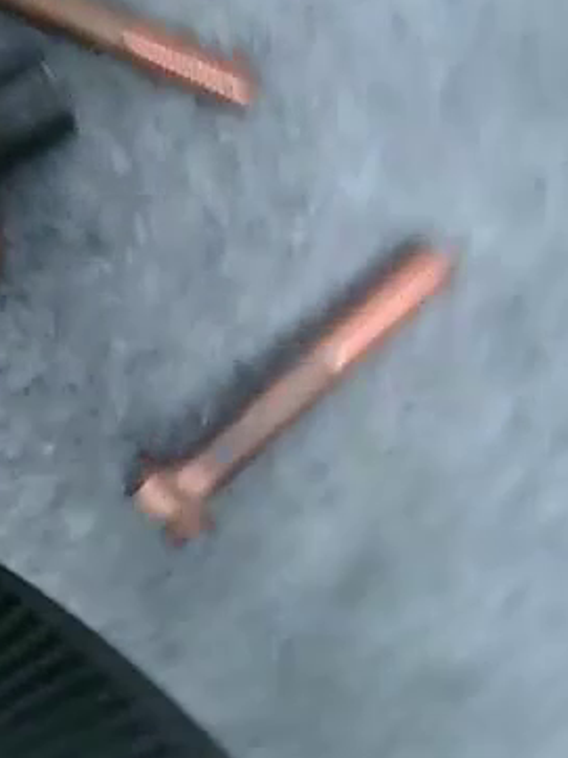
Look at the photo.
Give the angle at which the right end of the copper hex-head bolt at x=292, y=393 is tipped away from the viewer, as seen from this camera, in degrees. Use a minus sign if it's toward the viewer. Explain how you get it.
Ends: right x=445, y=253; left x=153, y=520
Axis, left to right (right, down, forward): [0.70, -0.69, 0.19]
Result: 11
